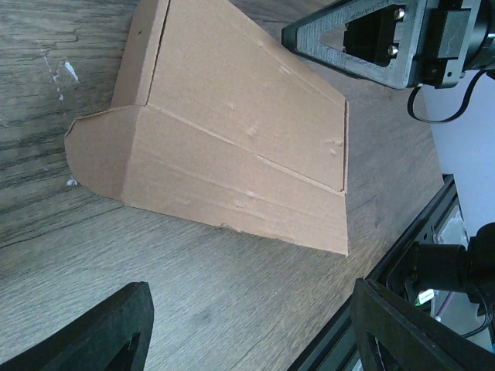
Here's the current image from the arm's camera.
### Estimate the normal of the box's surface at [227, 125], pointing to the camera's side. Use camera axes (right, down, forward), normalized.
[0.67, -0.14, -0.73]

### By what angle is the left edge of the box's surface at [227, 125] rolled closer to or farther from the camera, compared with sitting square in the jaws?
43° closer

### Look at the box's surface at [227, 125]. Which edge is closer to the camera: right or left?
Left

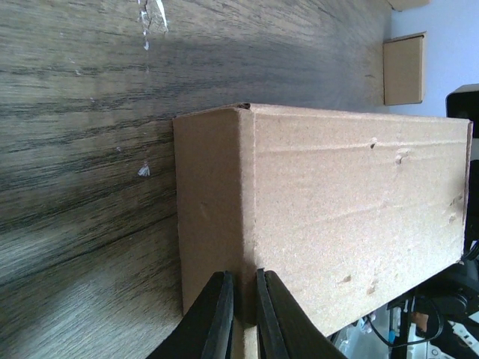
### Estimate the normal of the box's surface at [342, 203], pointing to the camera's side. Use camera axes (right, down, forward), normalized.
[0.59, 0.11, -0.80]

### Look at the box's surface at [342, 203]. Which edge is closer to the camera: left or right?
Left

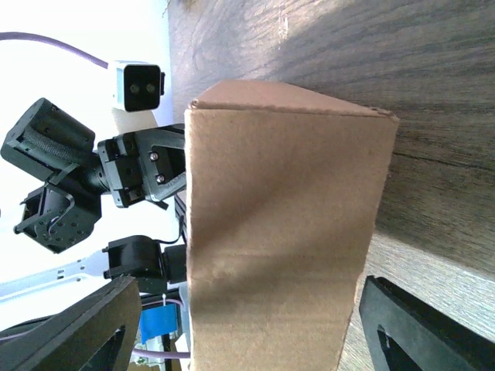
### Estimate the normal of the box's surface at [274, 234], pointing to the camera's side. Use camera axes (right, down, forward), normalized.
[0.02, 0.37, -0.93]

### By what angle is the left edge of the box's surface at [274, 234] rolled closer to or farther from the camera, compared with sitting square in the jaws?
2° closer

